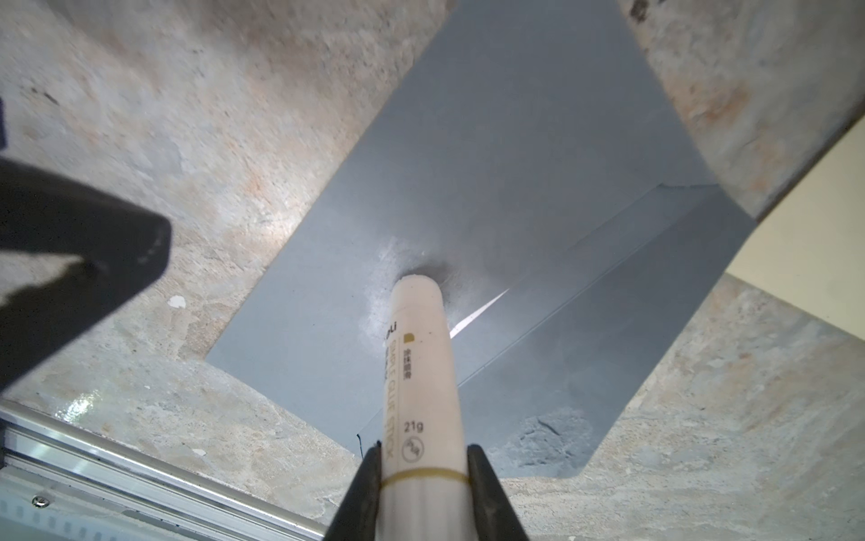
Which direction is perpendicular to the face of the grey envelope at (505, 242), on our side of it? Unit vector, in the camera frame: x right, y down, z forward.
x=0.00, y=0.42, z=-0.91
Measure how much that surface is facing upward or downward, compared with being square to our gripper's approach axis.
downward by 2 deg
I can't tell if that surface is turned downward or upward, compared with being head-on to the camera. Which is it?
downward
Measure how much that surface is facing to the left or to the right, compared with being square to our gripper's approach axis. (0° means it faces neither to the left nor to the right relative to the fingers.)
to the left by 3 deg
